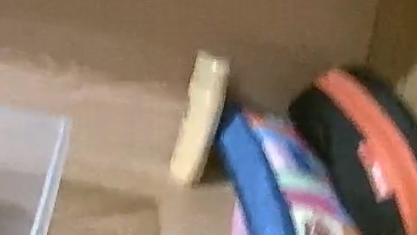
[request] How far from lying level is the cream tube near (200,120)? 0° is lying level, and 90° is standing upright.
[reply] 88°.
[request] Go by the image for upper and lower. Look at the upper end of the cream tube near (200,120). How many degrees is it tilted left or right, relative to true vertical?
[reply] 0°.
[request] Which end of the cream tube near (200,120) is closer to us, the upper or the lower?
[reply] Upper.
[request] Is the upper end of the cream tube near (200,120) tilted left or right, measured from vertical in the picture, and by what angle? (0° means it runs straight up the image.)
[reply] Right by 14°.
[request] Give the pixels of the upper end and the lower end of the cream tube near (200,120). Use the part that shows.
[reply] (215,54) and (182,185)
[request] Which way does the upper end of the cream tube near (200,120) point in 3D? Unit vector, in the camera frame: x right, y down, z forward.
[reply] (0.28, -0.89, -0.35)
